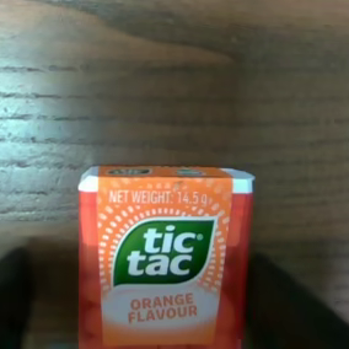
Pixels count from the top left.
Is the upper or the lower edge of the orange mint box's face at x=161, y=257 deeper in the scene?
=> The lower edge
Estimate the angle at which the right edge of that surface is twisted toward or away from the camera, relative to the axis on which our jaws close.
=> 8 deg away from the camera
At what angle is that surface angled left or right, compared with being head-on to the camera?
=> 9 deg right
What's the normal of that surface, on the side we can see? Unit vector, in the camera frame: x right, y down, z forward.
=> (0.18, 0.14, -0.97)
